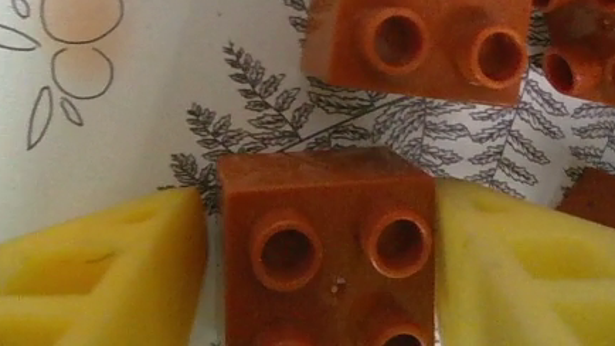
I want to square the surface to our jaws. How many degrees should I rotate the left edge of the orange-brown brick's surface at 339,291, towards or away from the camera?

turn it 9 degrees away from the camera

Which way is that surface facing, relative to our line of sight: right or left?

right

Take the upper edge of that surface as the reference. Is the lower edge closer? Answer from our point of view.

no

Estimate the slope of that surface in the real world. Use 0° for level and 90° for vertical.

5 degrees

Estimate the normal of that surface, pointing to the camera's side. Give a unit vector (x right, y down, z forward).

[0.15, 0.30, -0.94]

